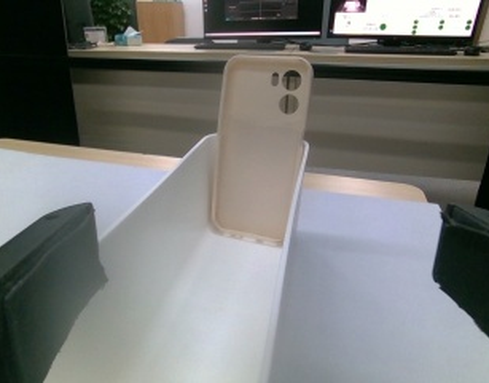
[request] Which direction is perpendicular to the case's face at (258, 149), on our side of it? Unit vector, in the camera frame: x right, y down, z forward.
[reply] x=-0.25, y=0.14, z=-0.96
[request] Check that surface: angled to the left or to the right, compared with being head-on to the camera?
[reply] To the left
